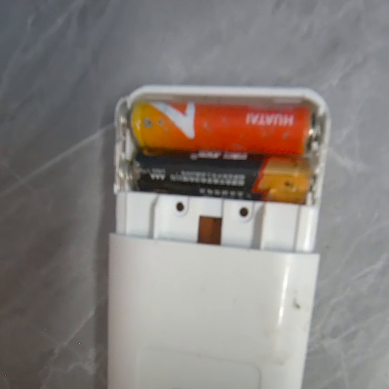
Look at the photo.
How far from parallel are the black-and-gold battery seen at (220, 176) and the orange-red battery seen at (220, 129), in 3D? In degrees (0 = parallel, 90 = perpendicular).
0 degrees.
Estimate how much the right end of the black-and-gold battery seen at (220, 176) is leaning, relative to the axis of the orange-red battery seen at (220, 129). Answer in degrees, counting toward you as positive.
0
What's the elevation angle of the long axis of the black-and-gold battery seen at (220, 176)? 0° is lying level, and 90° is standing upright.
1 degree.
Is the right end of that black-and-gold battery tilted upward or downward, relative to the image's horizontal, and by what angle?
Down by 3 degrees.
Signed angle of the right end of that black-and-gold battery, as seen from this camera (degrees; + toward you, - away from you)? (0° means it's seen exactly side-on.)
8
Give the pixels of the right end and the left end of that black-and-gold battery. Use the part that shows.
(311, 181) and (132, 171)
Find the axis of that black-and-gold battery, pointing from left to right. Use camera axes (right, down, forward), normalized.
[0.98, 0.06, -0.20]
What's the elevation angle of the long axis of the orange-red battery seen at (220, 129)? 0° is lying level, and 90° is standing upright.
1 degree.
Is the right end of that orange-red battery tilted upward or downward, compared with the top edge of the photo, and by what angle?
Down by 2 degrees.
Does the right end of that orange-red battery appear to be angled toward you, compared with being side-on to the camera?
Yes.
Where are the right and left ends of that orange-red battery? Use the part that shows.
(312, 132) and (131, 126)
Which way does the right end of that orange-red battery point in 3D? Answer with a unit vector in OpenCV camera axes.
[0.98, 0.06, -0.21]
